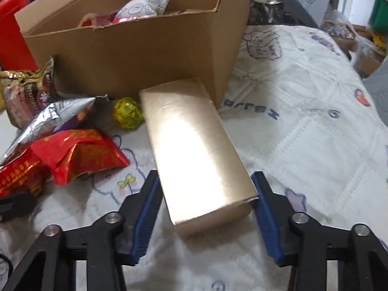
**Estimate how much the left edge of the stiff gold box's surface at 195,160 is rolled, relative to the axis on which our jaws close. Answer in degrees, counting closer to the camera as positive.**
-5

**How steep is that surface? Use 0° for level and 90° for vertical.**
1 deg

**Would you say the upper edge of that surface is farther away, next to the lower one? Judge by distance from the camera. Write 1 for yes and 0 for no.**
1

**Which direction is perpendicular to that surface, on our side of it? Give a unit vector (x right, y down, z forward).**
[-0.12, -0.56, -0.82]

